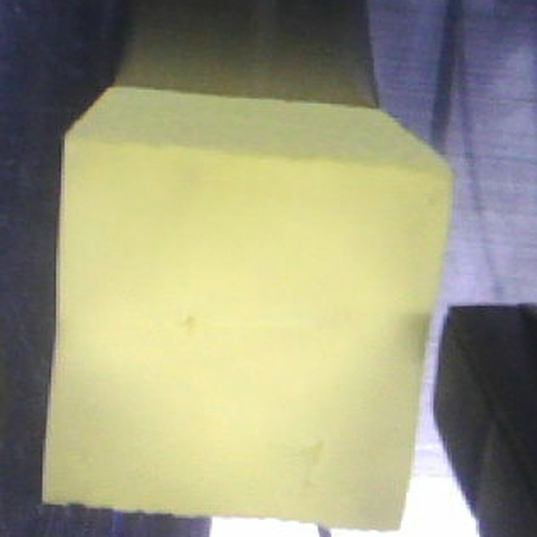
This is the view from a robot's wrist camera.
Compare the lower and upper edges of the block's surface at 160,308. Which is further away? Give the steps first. Normal (right, down, forward): [0.04, 0.19, -0.98]
Result: lower
